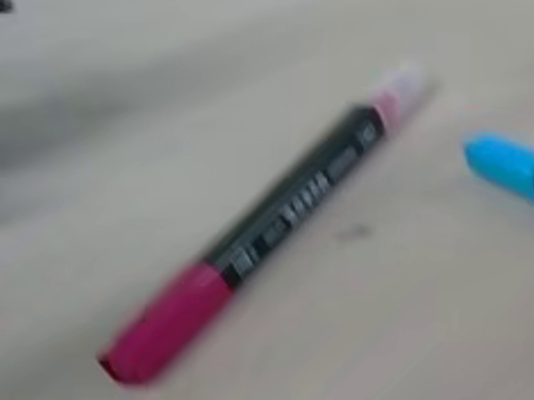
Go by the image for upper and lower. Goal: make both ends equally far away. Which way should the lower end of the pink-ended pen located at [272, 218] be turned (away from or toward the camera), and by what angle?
turn it away from the camera by 40°
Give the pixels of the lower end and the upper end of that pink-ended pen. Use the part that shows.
[113, 378] and [421, 69]
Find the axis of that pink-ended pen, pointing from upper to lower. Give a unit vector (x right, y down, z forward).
x=-0.54, y=0.56, z=-0.63
